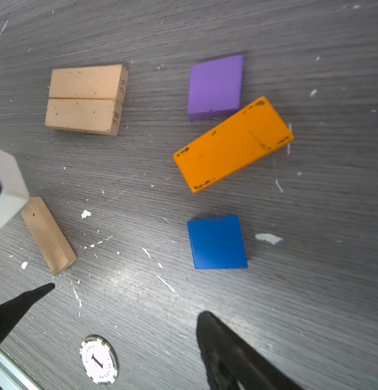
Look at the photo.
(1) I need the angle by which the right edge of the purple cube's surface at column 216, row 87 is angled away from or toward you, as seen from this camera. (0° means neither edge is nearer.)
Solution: toward me by 5°
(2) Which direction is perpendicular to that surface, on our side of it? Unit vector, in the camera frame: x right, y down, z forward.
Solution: x=-0.14, y=0.00, z=-0.99
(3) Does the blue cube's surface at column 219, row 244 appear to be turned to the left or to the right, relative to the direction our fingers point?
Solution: to the left
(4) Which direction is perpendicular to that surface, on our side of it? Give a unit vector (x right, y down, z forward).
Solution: x=-0.12, y=0.00, z=-0.99
